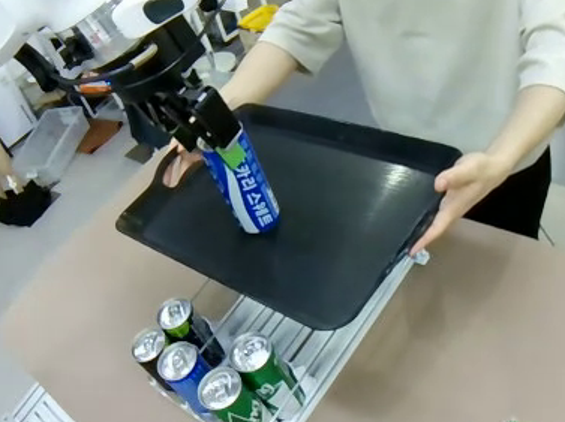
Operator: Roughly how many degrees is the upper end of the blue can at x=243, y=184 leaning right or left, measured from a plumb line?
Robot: 0 degrees
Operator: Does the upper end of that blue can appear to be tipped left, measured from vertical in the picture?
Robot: yes
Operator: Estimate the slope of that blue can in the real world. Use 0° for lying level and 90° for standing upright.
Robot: 82 degrees
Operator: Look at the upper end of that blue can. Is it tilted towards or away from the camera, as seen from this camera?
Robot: towards
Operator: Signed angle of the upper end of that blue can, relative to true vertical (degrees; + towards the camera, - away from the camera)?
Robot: 8
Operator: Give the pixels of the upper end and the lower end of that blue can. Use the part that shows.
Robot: x=222, y=138 and x=265, y=231
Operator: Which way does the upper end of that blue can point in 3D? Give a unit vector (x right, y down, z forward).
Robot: (-0.26, -0.62, -0.74)
